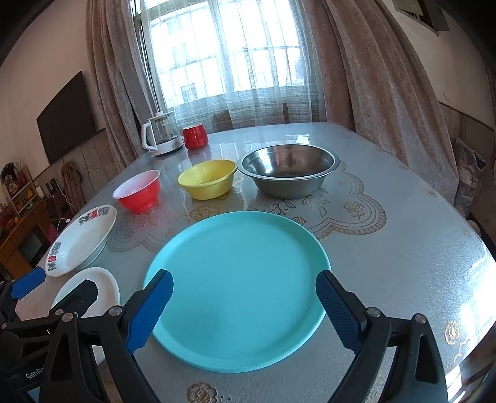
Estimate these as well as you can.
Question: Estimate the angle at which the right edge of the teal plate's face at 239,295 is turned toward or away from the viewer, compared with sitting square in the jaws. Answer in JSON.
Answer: {"direction": "toward", "degrees": 10}

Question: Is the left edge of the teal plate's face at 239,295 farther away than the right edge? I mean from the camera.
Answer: Yes.

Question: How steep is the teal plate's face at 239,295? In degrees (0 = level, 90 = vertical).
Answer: 0 degrees.

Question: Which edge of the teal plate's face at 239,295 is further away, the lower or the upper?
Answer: The upper edge.

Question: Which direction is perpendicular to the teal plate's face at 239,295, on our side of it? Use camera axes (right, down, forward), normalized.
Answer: x=-0.15, y=-0.83, z=-0.54

